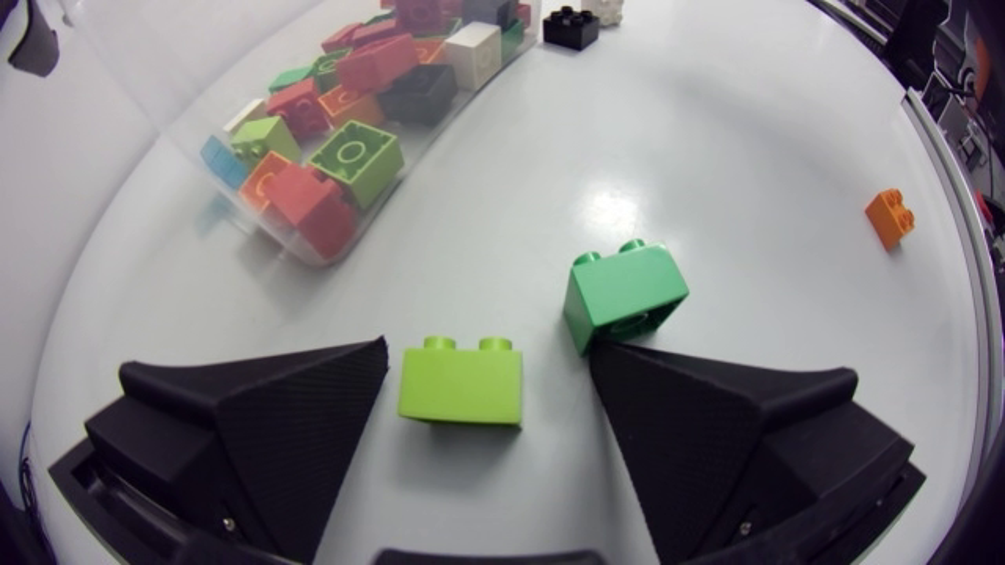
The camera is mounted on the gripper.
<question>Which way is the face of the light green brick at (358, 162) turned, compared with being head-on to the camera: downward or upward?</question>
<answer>down</answer>
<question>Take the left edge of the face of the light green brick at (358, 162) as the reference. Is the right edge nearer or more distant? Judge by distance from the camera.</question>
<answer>more distant</answer>
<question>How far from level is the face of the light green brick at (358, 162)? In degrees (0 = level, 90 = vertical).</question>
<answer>88 degrees</answer>
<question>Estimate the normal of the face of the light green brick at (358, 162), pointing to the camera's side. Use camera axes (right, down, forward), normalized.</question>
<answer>x=0.89, y=0.39, z=-0.22</answer>
